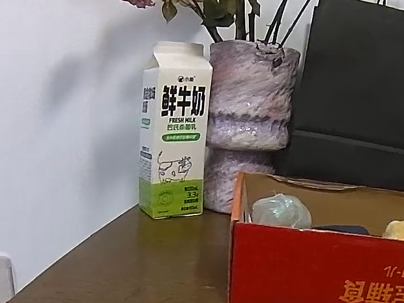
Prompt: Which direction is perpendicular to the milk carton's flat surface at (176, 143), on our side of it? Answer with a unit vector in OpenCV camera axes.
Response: x=0.38, y=0.13, z=-0.92

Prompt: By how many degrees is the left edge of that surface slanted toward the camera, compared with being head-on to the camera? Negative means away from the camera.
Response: 19

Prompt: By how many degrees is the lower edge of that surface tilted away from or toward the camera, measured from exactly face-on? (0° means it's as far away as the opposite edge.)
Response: away from the camera by 6 degrees

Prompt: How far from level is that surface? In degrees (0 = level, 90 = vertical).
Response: 89 degrees

